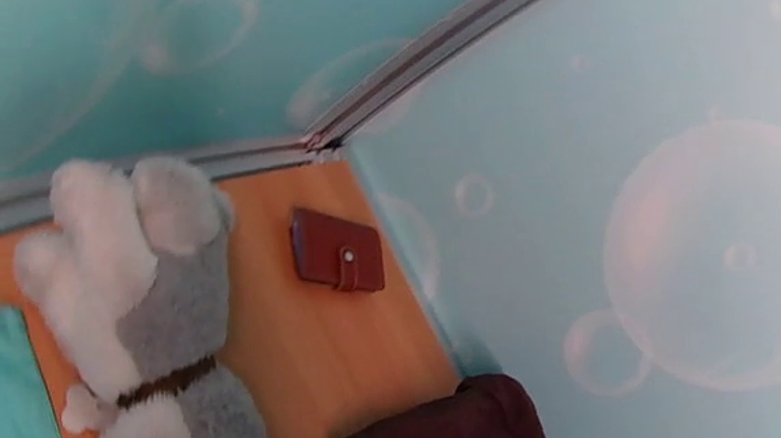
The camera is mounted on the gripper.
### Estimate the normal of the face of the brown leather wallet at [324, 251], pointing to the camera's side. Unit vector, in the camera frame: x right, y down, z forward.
[0.66, -0.41, -0.62]

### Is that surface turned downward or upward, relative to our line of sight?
Upward

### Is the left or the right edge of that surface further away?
The right edge

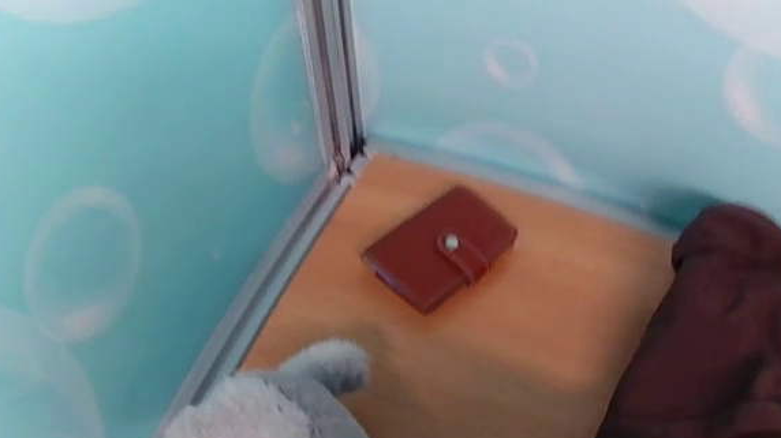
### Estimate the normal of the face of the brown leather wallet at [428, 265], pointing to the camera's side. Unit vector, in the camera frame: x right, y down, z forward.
[-0.07, -0.63, -0.78]

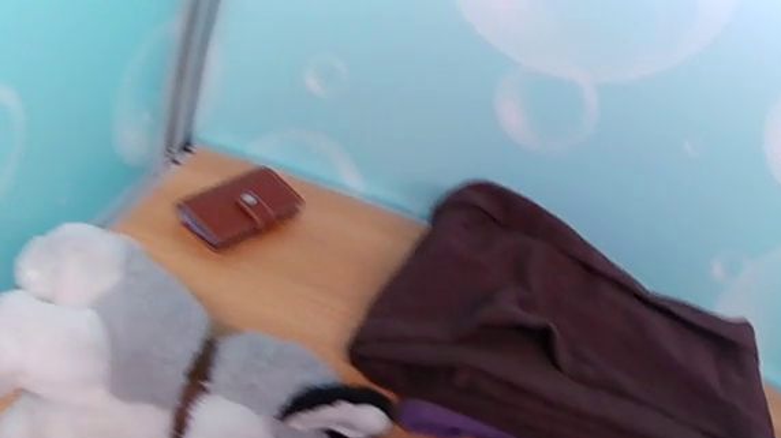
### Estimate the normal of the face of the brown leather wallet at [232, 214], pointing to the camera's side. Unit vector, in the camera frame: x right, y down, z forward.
[0.28, -0.75, -0.60]

